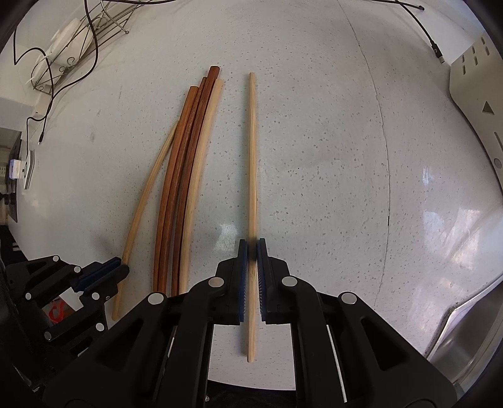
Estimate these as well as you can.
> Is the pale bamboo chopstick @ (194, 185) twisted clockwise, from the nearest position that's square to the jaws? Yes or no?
yes
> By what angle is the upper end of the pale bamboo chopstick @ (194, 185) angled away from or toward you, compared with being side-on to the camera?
2 degrees toward
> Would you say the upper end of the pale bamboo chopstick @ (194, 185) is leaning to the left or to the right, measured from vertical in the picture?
right
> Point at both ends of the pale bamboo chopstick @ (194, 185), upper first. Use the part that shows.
(219, 79) and (182, 293)
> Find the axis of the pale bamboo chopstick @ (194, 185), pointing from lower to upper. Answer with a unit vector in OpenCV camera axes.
[0.18, -0.98, -0.06]
